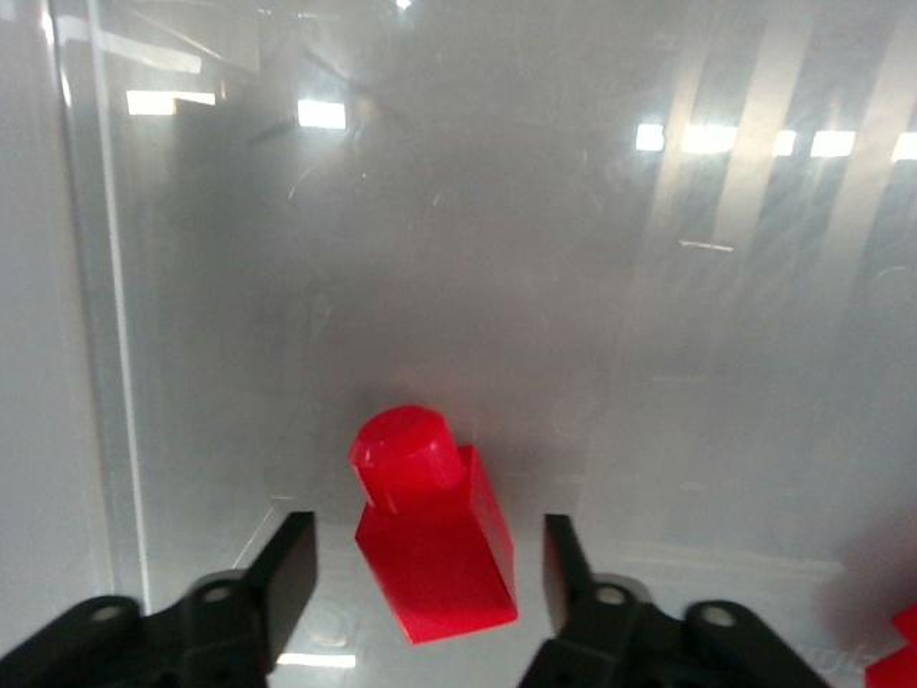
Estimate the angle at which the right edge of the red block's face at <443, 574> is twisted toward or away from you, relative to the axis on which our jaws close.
toward me by 4 degrees

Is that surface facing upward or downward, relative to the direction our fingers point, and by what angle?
downward by 9 degrees

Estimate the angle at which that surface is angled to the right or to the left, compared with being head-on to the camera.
to the left by 7 degrees

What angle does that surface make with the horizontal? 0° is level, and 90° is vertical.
5 degrees

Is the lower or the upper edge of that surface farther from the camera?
the lower edge

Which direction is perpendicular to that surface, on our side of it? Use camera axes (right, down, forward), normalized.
x=-0.08, y=0.24, z=-0.97

